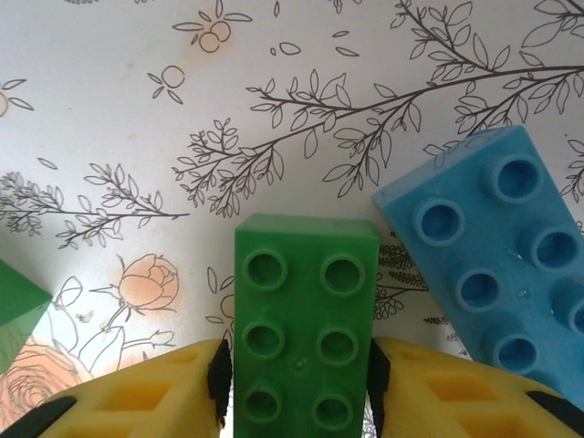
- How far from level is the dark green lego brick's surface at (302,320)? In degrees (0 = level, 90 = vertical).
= 2°.
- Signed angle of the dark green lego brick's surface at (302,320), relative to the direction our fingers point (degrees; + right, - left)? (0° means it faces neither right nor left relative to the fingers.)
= -3
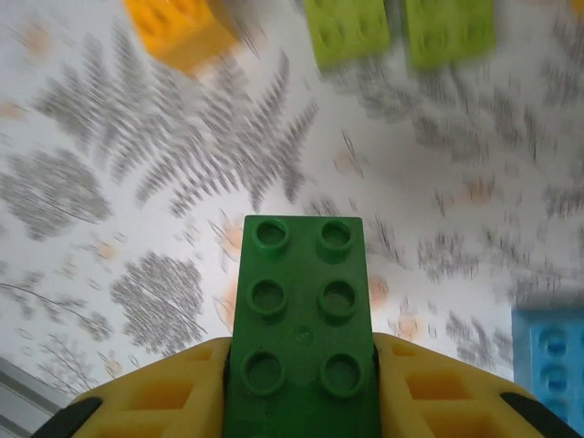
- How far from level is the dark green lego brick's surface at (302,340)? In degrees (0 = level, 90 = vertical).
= 35°.
